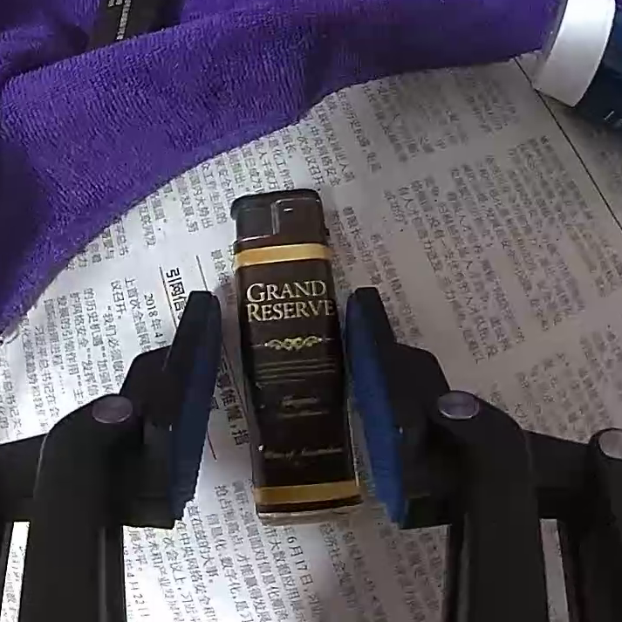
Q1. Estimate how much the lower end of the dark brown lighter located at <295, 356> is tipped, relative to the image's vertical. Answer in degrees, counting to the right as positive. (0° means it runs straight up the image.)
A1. 4

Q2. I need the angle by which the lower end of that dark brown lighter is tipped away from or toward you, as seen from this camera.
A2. 8° toward

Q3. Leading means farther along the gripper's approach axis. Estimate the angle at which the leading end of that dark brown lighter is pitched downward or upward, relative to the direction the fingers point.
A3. 47° up

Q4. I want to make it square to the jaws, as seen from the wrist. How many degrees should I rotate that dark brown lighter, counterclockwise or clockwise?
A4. turn it 5° CW

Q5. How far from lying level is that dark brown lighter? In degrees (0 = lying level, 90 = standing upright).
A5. 2°

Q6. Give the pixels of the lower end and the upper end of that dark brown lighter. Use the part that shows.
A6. <307, 521> and <282, 190>

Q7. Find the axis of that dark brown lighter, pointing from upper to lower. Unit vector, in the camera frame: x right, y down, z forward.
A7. x=0.09, y=0.97, z=-0.21

